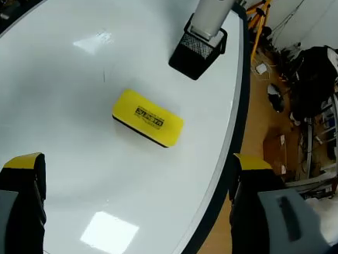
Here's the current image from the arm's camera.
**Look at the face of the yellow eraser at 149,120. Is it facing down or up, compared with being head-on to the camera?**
Up.

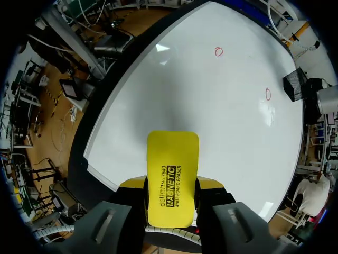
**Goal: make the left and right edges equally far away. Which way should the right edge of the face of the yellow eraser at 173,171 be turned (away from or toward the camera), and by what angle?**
Turn it 3 deg toward the camera.

